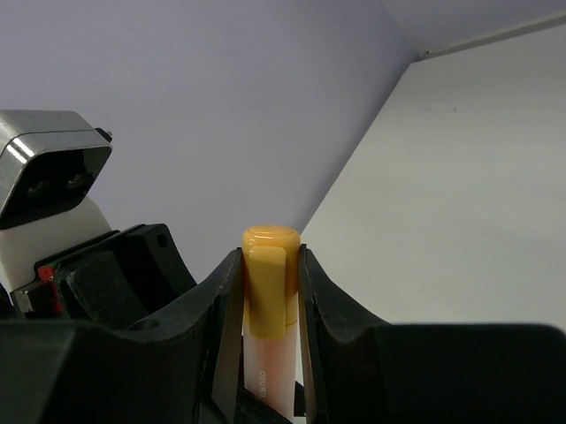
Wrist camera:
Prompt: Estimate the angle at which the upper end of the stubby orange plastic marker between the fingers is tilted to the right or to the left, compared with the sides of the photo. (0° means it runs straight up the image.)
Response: 0 degrees

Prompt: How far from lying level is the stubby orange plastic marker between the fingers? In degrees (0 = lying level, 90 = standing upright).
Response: 40 degrees

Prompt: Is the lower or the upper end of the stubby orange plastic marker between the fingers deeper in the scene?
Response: lower

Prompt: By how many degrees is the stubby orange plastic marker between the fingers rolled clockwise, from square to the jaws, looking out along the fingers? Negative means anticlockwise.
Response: 2

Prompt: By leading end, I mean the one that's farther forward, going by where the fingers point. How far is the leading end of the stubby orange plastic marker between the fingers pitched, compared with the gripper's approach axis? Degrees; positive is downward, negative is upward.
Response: -62

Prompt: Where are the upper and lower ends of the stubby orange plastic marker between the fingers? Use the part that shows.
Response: (272, 225) and (270, 421)

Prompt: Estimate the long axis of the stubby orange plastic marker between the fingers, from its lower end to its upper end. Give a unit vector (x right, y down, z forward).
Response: x=0.02, y=-0.93, z=-0.37

